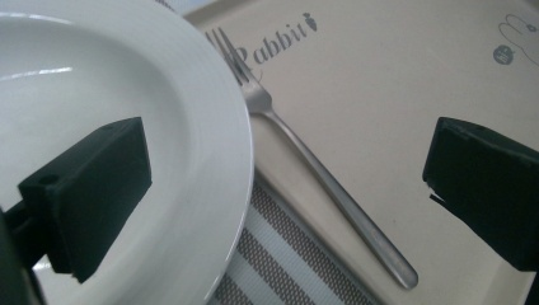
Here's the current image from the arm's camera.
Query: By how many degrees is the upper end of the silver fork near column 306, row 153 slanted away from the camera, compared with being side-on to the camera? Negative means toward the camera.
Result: 12
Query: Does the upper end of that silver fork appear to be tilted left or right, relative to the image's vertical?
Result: left
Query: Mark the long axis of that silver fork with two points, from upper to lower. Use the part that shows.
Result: column 207, row 32 and column 414, row 287
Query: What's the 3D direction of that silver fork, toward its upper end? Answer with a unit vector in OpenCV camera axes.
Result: [-0.60, -0.77, 0.23]
